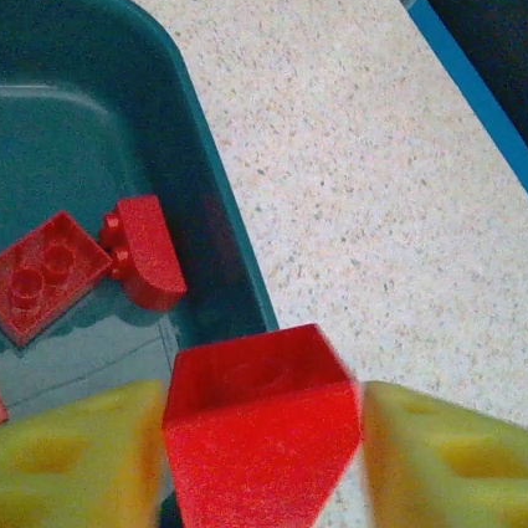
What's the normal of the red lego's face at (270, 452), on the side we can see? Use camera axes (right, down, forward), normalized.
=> [0.16, 0.42, -0.89]
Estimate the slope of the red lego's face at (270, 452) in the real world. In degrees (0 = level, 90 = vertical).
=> 49 degrees
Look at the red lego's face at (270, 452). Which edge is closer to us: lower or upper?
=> the upper edge
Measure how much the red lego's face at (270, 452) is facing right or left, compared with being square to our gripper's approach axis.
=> right by 9 degrees
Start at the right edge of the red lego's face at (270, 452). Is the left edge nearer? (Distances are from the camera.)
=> yes
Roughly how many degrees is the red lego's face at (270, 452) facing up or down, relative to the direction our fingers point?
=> up by 6 degrees
